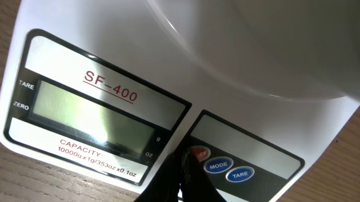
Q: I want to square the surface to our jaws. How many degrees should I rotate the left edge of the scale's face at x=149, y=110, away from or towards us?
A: Turn it 5° away from us
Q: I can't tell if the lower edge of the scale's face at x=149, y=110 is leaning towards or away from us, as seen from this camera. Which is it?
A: Away from us
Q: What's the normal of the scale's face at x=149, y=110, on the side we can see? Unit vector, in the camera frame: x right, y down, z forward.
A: (0.07, 0.37, -0.93)
